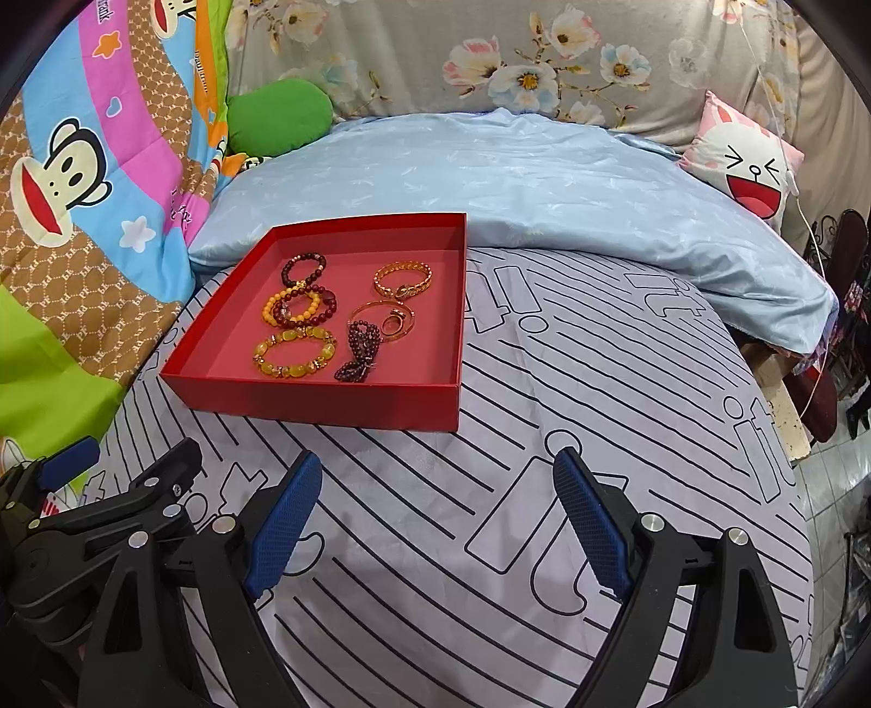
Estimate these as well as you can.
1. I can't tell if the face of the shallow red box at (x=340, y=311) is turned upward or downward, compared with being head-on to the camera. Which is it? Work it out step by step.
Normal (right, down, forward): x=-0.05, y=-0.68, z=-0.73
Result: up
